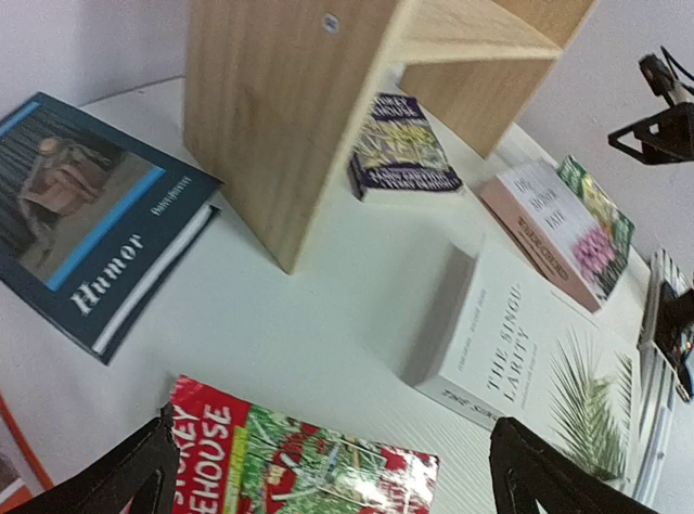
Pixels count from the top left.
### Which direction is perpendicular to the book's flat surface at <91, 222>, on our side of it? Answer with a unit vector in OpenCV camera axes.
(0.32, -0.53, -0.78)

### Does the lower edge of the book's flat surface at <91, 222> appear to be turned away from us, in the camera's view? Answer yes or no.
No.

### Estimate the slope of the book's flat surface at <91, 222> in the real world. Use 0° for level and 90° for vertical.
1 degree.

